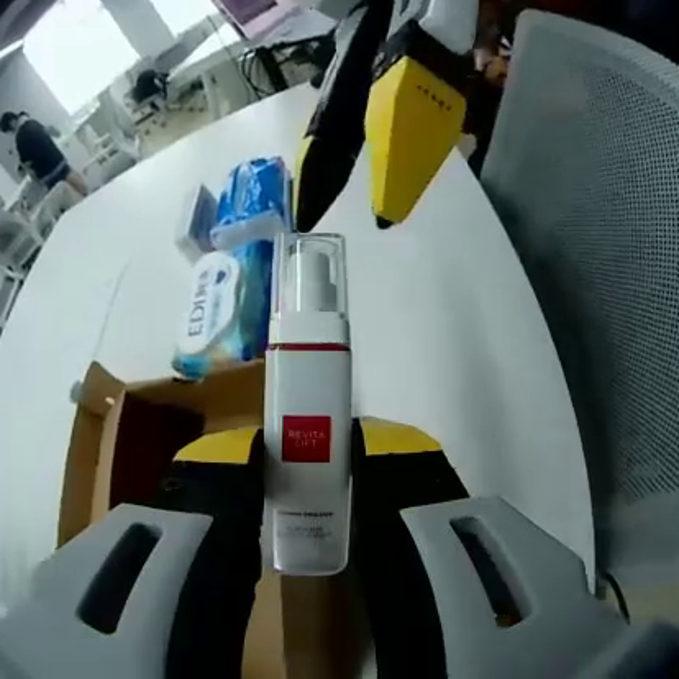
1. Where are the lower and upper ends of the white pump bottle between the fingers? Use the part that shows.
(304, 574) and (308, 235)
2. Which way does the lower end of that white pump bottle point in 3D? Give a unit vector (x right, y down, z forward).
(0.02, 0.97, -0.23)
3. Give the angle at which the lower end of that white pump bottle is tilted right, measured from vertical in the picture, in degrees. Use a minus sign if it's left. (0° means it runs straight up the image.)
-1
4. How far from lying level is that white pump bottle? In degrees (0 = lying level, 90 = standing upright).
13°.
